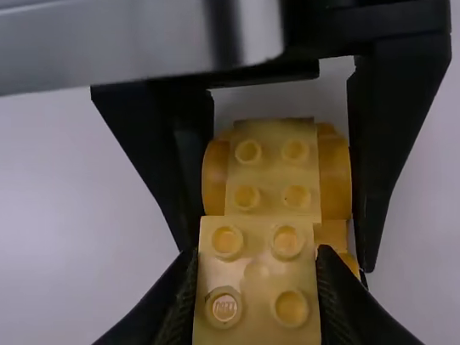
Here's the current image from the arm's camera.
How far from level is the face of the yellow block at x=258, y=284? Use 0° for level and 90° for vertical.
6°
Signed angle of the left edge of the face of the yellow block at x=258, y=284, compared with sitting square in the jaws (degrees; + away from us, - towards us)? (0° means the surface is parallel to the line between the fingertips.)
1
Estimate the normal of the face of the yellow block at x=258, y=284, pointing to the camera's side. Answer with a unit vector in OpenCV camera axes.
(-0.10, -0.36, -0.93)
